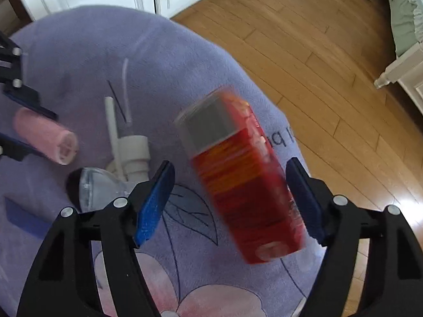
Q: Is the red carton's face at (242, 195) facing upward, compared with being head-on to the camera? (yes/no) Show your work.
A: Normal (right, down, forward): [-0.34, 0.10, -0.94]
Result: no
